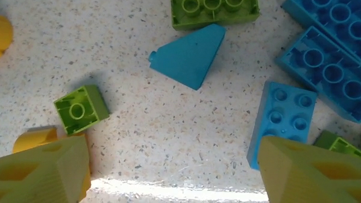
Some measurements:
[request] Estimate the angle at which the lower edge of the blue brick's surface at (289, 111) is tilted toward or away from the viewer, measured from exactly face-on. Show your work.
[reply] Normal (right, down, forward): (-0.15, 0.10, -0.98)
Result: away from the viewer by 8 degrees
